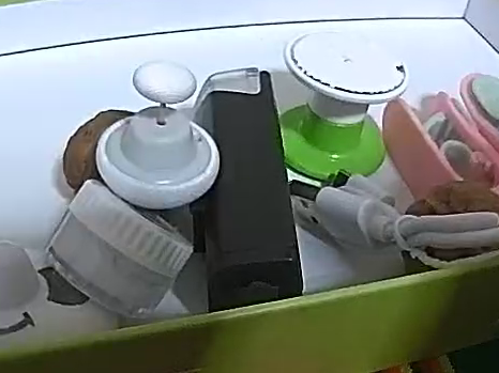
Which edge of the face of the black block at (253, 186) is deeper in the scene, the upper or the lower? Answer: Upper.
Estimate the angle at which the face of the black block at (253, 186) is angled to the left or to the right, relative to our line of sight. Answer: Right by 6 degrees.
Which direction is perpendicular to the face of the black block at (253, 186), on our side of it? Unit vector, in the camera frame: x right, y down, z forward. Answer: [0.07, -0.71, -0.70]
